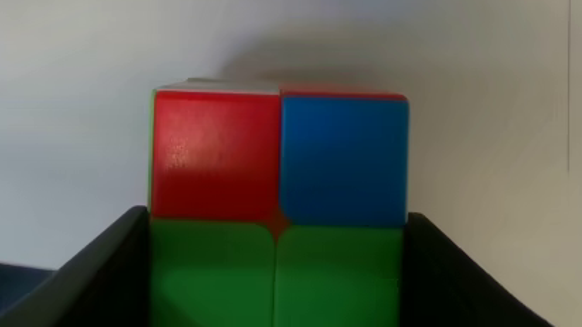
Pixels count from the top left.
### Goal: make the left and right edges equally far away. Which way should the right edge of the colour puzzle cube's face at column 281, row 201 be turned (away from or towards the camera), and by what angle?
Turn it towards the camera by 1°

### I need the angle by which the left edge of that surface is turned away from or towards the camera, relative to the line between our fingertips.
0°

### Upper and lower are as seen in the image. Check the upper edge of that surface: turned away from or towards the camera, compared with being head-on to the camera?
Towards

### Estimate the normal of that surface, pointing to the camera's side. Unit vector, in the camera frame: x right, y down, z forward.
x=0.03, y=0.12, z=-0.99

